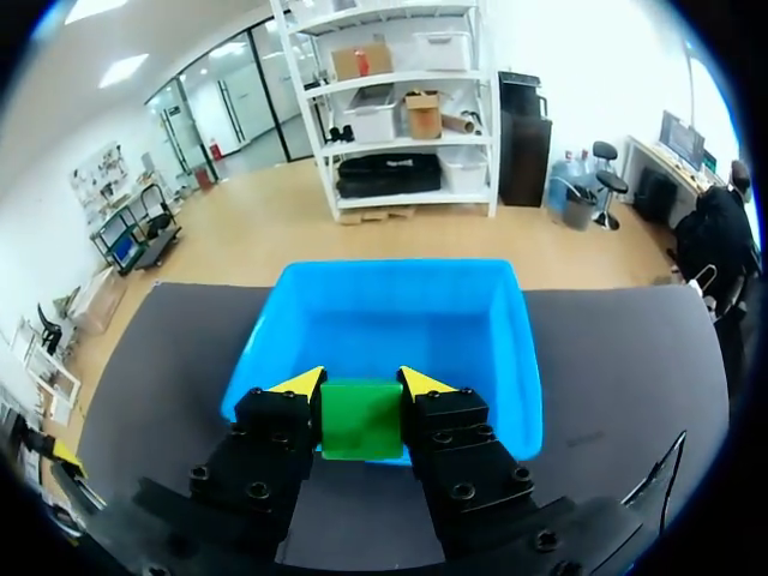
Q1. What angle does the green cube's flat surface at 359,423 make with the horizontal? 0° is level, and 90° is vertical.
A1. 30 degrees

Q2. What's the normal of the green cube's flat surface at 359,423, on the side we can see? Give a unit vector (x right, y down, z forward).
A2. [0.09, -0.27, -0.96]

